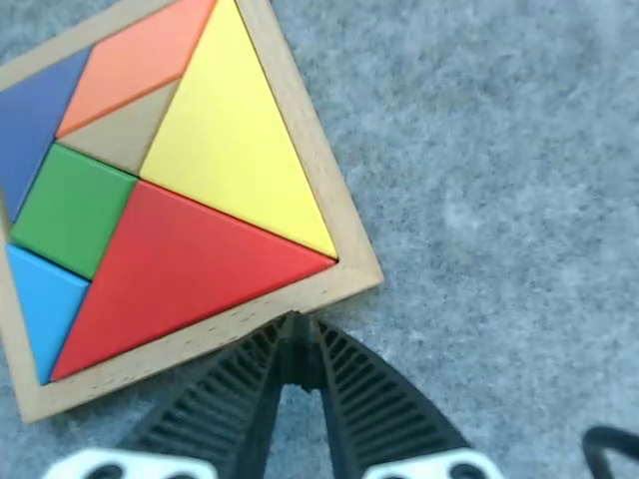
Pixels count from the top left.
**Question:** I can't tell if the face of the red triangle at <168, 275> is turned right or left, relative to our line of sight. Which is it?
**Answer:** left

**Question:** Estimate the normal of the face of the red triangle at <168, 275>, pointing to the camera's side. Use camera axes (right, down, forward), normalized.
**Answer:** x=-0.16, y=-0.08, z=-0.98

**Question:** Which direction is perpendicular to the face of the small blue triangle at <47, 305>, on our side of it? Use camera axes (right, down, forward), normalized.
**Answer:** x=-0.19, y=-0.10, z=-0.98

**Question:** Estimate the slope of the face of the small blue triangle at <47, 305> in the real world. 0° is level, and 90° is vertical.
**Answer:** 1°

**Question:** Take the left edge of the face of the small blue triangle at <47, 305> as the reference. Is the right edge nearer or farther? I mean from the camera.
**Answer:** nearer

